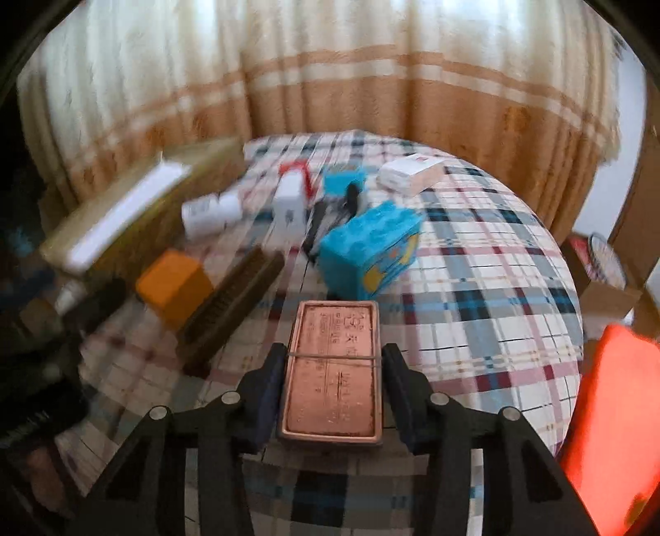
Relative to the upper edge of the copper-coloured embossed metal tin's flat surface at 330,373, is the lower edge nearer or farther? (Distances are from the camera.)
nearer
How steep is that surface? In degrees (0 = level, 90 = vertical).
4 degrees
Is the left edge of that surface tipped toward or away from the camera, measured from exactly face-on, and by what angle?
away from the camera by 5 degrees
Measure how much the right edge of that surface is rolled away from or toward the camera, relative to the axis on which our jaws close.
toward the camera by 5 degrees
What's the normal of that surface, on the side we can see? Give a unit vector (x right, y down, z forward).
[-0.08, -0.70, -0.71]
